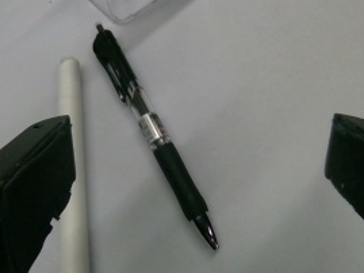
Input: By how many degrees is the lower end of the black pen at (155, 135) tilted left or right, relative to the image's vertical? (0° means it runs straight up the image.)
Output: Right by 29°.
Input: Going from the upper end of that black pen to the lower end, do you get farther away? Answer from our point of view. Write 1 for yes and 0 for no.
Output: 0
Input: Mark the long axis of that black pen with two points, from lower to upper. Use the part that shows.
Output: (217, 248) and (95, 26)
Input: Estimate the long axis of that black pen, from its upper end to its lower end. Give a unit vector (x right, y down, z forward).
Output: [0.48, 0.82, -0.31]
